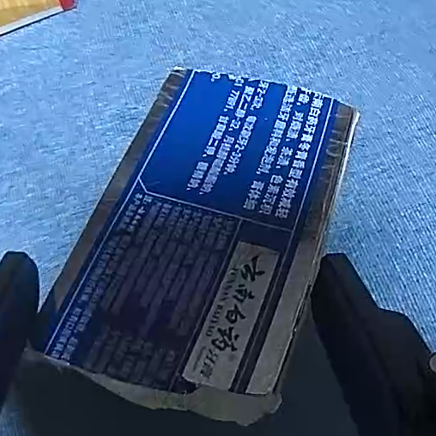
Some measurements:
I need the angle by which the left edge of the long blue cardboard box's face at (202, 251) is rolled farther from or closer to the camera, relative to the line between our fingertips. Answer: farther from the camera by 6°
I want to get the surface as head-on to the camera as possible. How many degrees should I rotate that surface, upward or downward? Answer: turn it downward by 26°
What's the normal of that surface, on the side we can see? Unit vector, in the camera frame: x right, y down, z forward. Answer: (-0.02, -0.50, -0.87)
